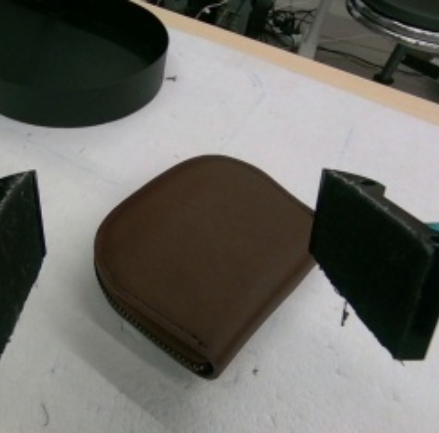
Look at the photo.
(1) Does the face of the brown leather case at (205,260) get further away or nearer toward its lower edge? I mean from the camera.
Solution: nearer
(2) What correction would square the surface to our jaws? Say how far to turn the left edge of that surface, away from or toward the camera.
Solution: turn it 3° away from the camera
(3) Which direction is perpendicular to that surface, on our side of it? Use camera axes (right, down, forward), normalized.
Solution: (0.20, -0.64, -0.74)
